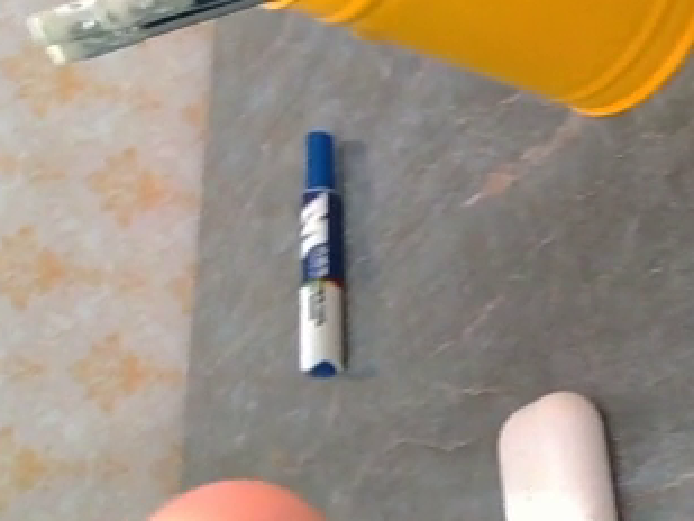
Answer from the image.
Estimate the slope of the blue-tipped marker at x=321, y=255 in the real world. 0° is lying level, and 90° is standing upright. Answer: 1 degree
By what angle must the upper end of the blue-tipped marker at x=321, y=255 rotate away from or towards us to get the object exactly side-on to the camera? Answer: turn it towards us by 20 degrees
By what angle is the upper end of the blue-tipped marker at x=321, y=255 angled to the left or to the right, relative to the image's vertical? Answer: 0 degrees
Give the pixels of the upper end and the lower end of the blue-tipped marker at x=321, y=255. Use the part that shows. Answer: x=321, y=131 and x=321, y=376
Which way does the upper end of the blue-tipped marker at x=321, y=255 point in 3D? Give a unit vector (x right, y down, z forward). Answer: [0.01, -0.94, 0.34]
